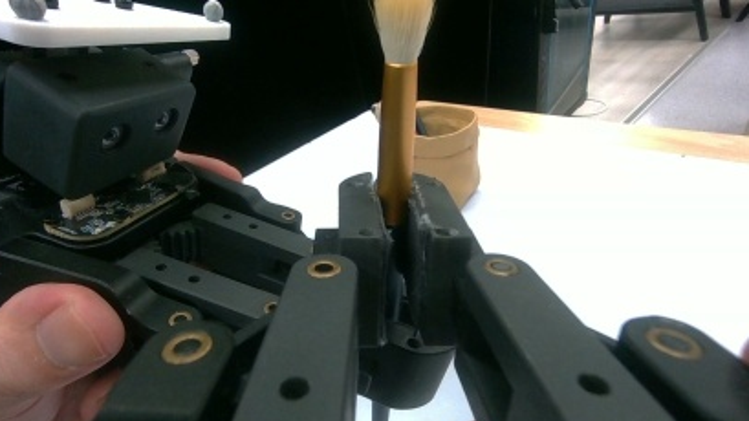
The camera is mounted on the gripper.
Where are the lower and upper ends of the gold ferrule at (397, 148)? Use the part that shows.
(393, 226) and (402, 64)
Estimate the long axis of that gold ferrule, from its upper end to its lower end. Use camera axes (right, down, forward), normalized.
(-0.03, 0.92, 0.38)
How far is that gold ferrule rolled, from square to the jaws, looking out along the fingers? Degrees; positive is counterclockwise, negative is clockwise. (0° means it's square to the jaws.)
-1
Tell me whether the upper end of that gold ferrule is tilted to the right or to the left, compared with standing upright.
to the right
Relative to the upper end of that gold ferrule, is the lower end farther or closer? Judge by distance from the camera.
farther
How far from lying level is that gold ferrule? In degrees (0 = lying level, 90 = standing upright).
74°
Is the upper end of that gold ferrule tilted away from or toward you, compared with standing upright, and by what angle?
11° away from me
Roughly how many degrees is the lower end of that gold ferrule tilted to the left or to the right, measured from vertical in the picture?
3° to the left
